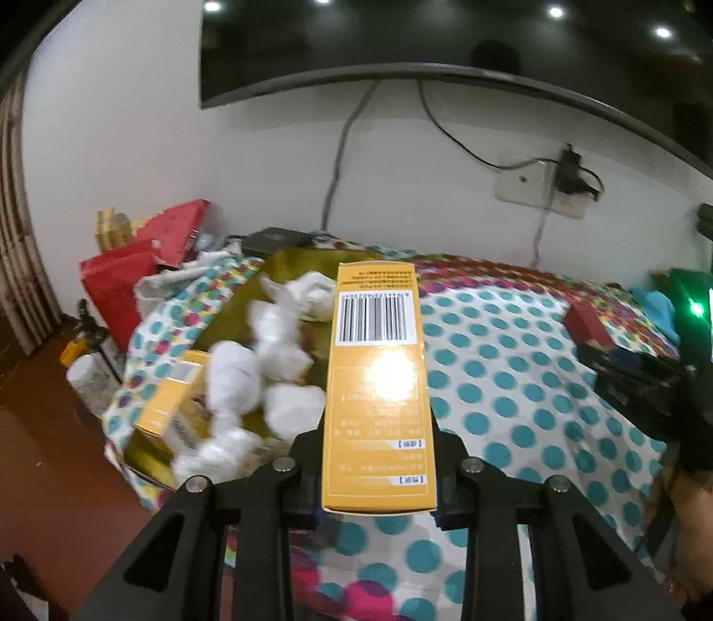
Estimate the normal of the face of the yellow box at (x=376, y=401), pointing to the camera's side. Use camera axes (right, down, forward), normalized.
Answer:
(-0.09, -0.58, -0.81)
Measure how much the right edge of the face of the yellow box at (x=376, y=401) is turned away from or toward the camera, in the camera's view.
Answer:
toward by 2°
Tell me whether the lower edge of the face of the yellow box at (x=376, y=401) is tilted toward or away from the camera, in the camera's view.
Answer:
toward
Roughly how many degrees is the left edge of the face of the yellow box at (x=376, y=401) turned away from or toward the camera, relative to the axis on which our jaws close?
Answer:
away by 3°
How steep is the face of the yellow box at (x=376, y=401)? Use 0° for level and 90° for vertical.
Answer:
20°
